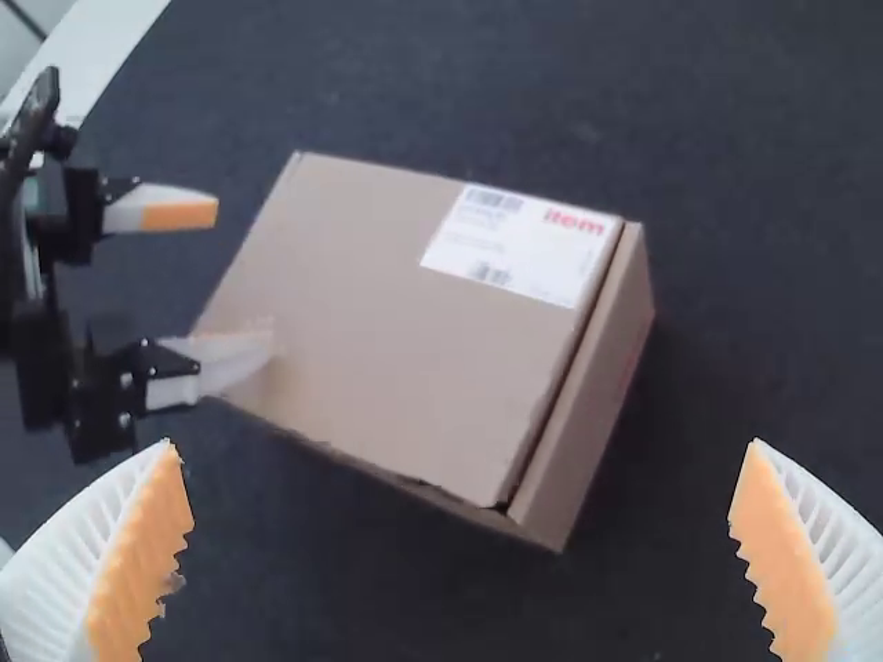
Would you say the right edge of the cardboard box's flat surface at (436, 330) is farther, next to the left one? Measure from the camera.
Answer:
no
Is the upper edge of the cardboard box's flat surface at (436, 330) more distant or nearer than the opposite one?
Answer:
more distant
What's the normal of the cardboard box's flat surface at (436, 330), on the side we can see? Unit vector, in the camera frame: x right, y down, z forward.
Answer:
(-0.34, -0.40, -0.85)
